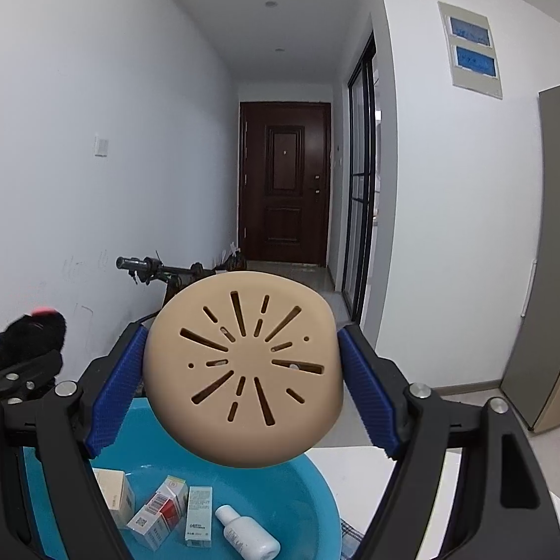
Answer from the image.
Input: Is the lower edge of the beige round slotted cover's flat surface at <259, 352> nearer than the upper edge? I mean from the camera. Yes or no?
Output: Yes.
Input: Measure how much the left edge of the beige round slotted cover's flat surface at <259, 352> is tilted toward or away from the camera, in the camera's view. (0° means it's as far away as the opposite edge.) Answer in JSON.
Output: {"direction": "toward", "degrees": 5}
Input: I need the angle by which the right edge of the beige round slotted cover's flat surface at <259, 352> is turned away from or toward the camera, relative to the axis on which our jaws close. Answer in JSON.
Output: {"direction": "away", "degrees": 1}
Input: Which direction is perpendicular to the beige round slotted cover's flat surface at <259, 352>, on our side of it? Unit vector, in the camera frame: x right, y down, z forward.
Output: (0.13, -0.55, -0.83)
